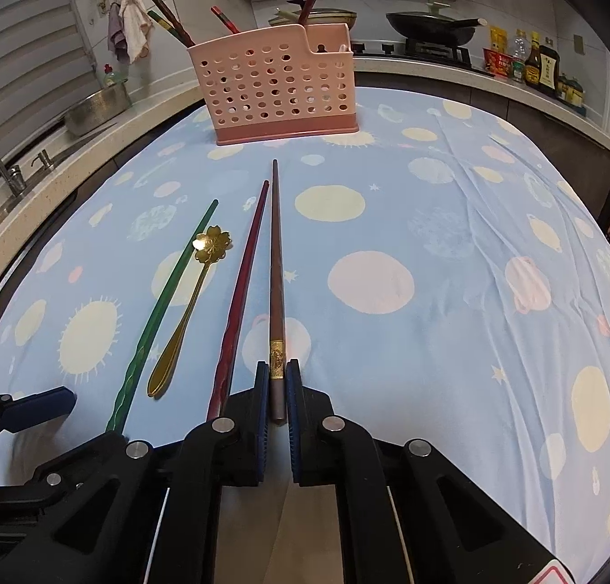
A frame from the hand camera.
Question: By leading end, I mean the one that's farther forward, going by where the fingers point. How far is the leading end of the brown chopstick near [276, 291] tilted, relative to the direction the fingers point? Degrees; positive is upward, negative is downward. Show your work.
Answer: Ends: upper [275, 159]; lower [278, 423]
Axis, lower to upper (right, down, forward): [-0.07, -0.77, 0.63]
Fingers: [-0.09, -0.22, 0.97]
Result: 38

